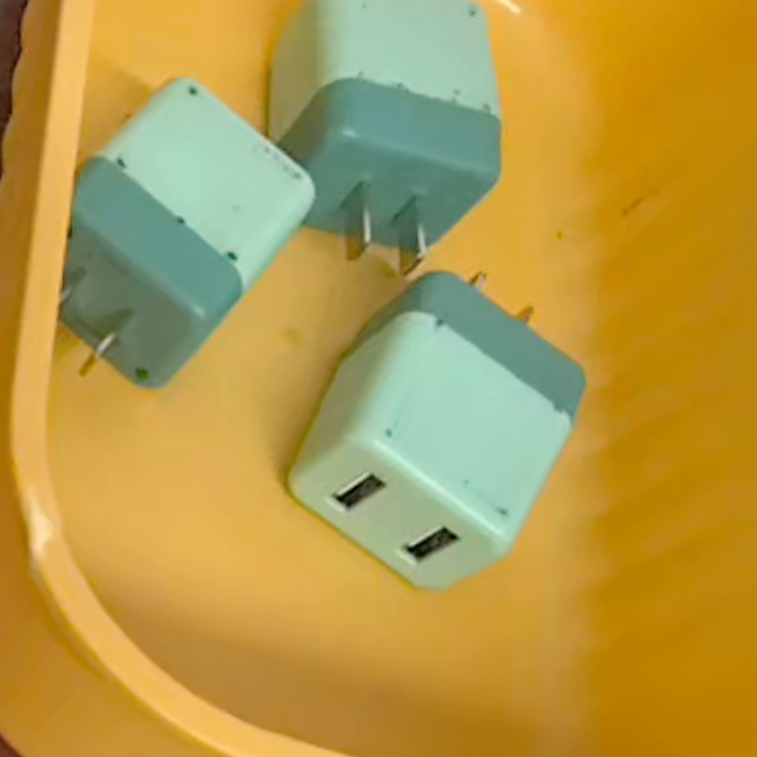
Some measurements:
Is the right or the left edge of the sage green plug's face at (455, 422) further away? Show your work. Normal (right, down, forward): [0.57, -0.43, -0.70]
Result: the right edge
